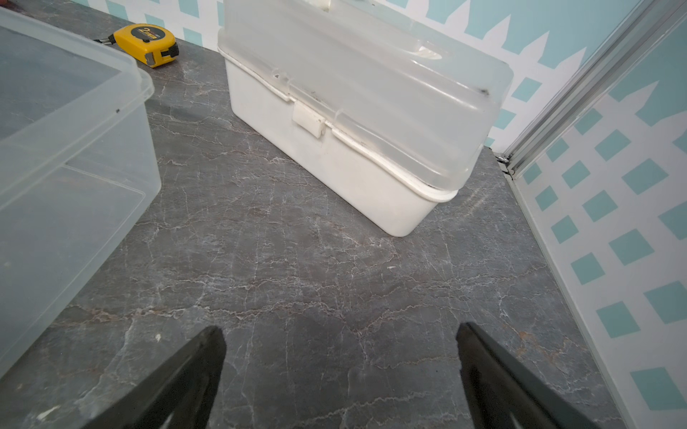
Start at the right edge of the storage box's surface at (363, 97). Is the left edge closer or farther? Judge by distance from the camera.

farther

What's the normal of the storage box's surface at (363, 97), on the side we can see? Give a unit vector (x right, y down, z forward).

[-0.48, 0.38, -0.79]

